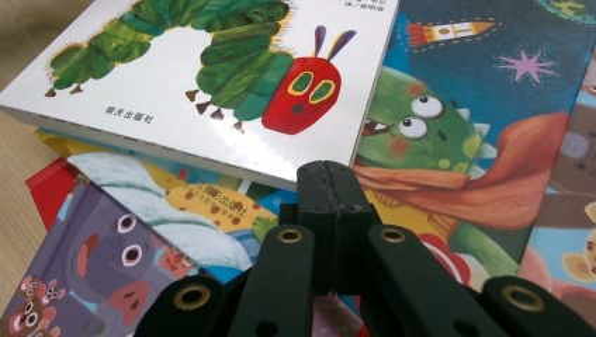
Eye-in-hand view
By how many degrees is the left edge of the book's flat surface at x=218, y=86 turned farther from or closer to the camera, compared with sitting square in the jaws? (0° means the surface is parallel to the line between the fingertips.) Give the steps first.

Normal (right, down, forward): x=-0.11, y=-0.47, z=-0.88
Line between the fingertips: x=1.00, y=0.01, z=0.01
Result: 7° farther

